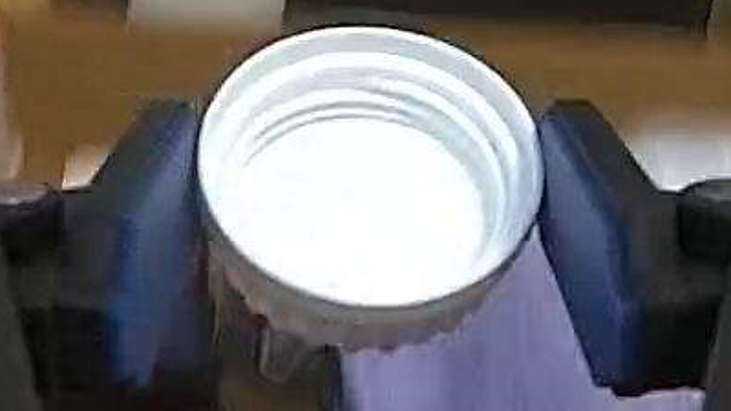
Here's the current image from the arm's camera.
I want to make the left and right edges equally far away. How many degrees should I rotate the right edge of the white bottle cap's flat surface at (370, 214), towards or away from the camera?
turn it towards the camera by 3°
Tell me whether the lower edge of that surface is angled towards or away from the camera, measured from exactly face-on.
towards
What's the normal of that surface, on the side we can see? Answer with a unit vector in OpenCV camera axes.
[0.04, -0.49, -0.87]
